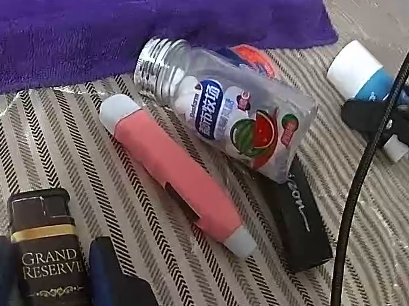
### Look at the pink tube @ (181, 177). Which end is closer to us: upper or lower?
Lower.

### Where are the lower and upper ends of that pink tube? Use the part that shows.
(252, 257) and (106, 99)

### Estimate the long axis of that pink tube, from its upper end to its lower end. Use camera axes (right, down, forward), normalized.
[0.70, 0.69, -0.20]

